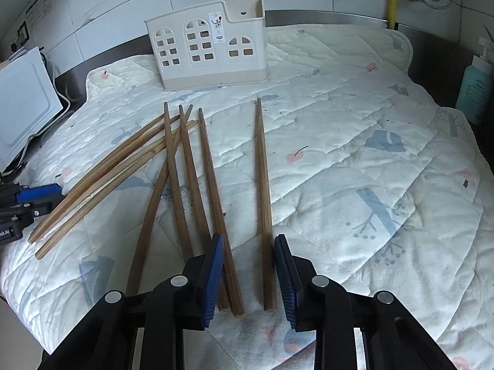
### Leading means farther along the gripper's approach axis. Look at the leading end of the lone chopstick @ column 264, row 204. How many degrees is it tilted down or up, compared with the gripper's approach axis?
up by 32 degrees

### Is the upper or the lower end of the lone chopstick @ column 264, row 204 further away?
upper

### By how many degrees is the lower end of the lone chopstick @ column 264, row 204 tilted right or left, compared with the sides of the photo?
right by 4 degrees

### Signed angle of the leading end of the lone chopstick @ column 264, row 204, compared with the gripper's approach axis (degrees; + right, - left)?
0

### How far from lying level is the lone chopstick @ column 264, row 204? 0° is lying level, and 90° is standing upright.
0 degrees

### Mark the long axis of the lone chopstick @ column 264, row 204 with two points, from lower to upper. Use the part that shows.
column 269, row 310 and column 256, row 98

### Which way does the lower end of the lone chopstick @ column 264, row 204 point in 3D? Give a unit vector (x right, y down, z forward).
(0.00, 0.73, -0.69)

